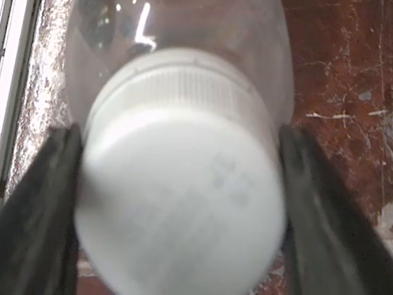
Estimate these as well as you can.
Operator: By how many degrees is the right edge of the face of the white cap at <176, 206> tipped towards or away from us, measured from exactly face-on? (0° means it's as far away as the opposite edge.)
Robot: Towards by 2 deg
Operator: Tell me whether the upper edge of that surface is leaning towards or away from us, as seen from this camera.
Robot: Towards
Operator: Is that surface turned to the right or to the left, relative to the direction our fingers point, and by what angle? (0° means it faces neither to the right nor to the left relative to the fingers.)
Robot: Left by 1 deg
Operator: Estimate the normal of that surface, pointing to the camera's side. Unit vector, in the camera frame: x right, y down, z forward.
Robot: [0.01, 0.61, -0.79]
